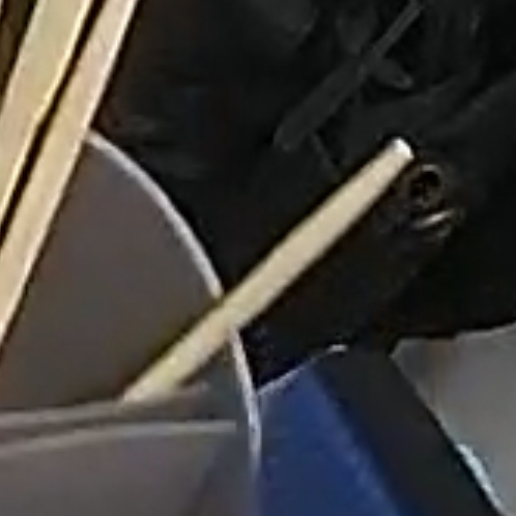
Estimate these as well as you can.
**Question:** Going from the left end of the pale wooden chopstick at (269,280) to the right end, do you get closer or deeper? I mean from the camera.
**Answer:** Closer

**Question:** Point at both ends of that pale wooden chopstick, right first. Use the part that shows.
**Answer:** (408,147) and (126,410)

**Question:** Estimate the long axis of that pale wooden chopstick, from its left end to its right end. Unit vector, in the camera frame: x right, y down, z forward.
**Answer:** [0.67, -0.62, -0.41]

